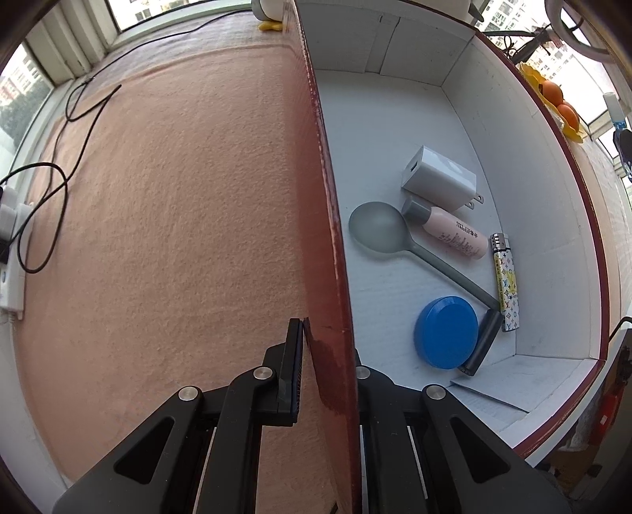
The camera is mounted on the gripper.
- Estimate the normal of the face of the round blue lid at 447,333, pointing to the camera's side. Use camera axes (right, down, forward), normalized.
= (0.06, -0.20, -0.98)
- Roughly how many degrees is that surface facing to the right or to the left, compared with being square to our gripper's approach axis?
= 1° to the right
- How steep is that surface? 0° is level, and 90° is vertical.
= 3°
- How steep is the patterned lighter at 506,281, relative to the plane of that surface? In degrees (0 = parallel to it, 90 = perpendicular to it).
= 5°
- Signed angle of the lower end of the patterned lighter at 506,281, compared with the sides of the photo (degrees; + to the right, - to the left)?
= 8
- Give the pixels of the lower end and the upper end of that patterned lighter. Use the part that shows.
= 511,330 and 496,233
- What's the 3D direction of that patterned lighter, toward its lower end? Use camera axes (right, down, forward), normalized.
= (0.04, 0.96, -0.28)
